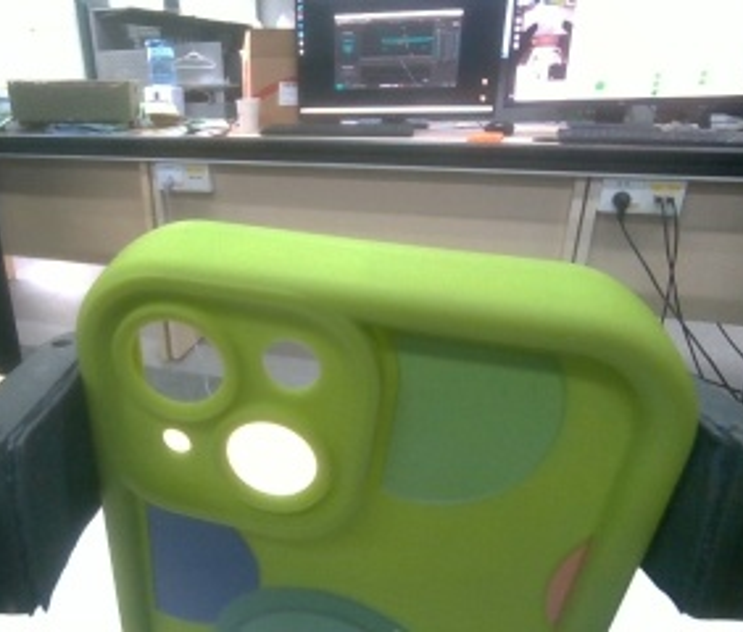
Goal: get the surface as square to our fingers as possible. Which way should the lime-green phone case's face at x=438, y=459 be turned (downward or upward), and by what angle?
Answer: Turn it 3° up
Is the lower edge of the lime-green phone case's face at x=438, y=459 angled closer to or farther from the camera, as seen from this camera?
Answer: Farther
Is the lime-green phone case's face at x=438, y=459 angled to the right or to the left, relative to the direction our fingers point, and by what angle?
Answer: 11° left
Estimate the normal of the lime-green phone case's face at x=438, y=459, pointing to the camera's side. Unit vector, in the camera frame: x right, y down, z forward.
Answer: [-0.04, 0.35, -0.94]
